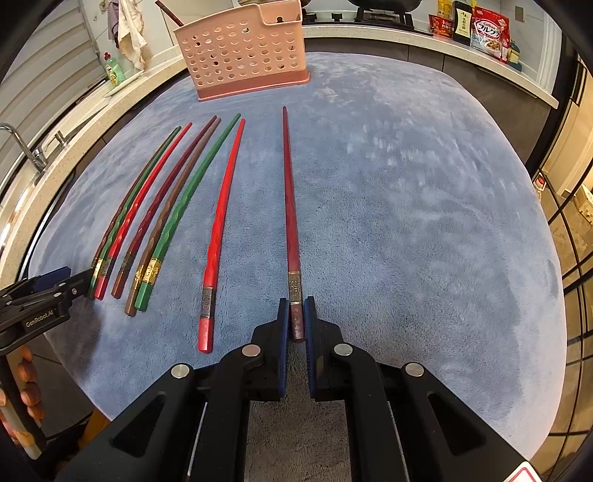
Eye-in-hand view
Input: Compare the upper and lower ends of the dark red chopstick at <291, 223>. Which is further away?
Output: upper
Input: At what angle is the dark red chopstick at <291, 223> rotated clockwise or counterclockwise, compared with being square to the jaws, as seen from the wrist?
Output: 5° counterclockwise
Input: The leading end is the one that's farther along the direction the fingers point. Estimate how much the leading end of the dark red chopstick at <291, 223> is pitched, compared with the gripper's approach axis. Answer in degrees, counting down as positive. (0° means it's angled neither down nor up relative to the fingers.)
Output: -46
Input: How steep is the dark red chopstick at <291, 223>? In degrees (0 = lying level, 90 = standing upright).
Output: 0°
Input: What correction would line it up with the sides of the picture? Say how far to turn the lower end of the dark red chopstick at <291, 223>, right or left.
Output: turn it 3° left
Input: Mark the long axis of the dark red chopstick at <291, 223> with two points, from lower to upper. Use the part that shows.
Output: <298, 341> and <284, 106>
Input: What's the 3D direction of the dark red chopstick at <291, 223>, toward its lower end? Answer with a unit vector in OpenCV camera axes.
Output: x=0.06, y=0.85, z=-0.52
